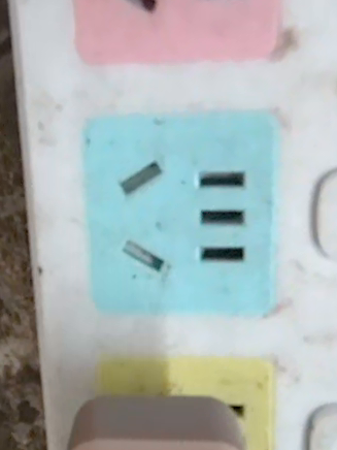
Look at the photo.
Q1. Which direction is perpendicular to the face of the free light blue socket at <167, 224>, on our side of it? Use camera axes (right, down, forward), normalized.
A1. [-0.10, 0.26, -0.96]

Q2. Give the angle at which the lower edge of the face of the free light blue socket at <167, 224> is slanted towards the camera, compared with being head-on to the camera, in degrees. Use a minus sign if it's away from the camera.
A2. -15

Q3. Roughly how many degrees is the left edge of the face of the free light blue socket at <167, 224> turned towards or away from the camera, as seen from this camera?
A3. 6 degrees away.

